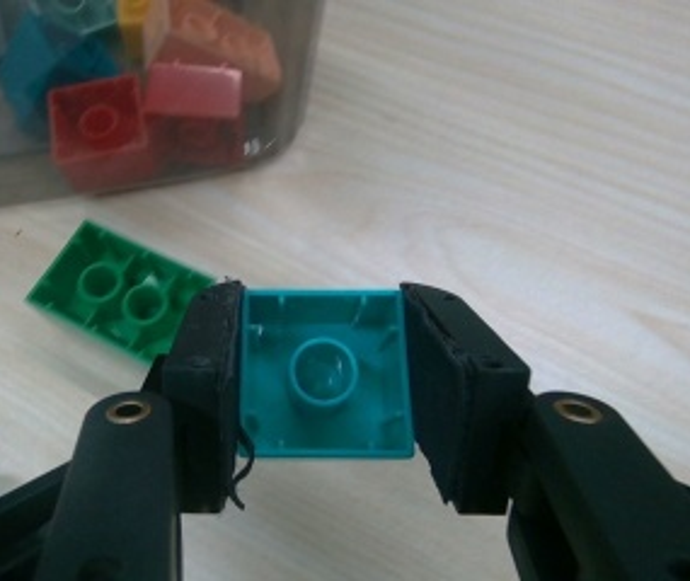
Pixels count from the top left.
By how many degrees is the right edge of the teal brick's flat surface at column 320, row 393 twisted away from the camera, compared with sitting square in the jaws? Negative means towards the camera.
0

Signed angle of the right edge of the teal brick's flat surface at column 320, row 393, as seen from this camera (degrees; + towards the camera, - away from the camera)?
-5

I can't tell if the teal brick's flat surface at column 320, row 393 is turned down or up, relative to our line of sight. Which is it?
Up

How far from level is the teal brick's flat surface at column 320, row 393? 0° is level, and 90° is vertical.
4°

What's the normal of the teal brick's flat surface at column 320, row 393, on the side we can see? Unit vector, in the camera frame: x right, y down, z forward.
[0.12, -0.35, -0.93]

